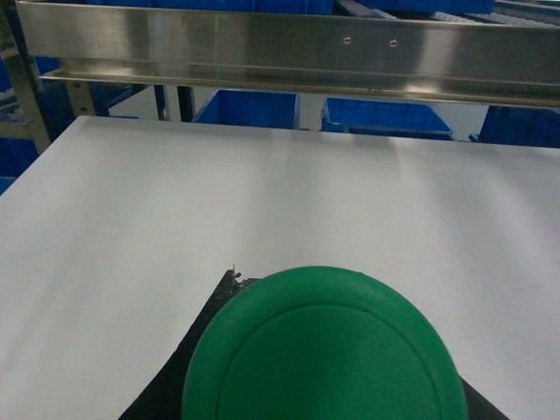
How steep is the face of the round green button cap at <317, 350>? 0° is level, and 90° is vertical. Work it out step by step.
Normal (right, down, forward): [-0.01, -0.36, -0.93]
Up: [0.05, -0.76, -0.65]
Result: 29°
